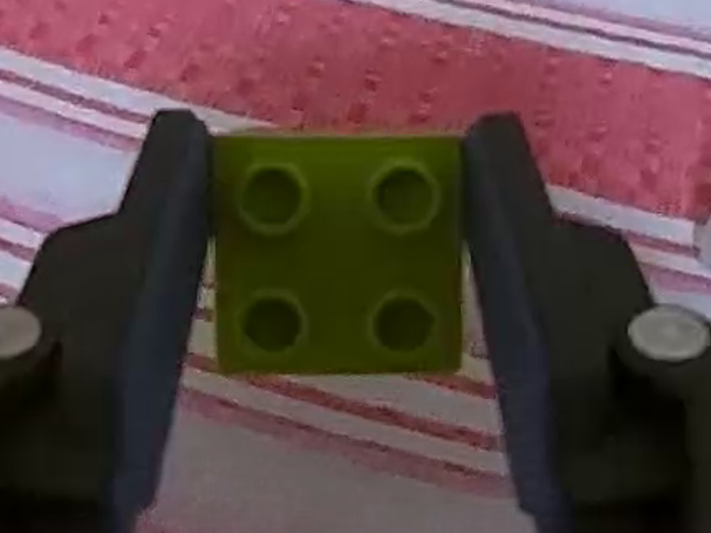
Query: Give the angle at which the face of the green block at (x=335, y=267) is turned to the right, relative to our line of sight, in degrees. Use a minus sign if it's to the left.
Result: -2
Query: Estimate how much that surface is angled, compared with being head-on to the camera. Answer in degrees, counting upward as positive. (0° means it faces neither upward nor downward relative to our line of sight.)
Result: -18
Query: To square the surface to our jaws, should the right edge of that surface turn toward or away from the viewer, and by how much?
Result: Turn it 3 degrees away from the viewer
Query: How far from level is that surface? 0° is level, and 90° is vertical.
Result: 55 degrees
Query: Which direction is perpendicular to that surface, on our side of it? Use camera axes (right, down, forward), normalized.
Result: (-0.01, 0.30, -0.95)
